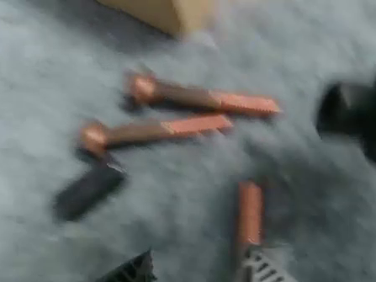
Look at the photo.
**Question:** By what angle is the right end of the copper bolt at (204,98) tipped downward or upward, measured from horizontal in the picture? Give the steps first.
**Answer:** Ends: right (281,110); left (127,86)
Result: Down by 9 degrees.

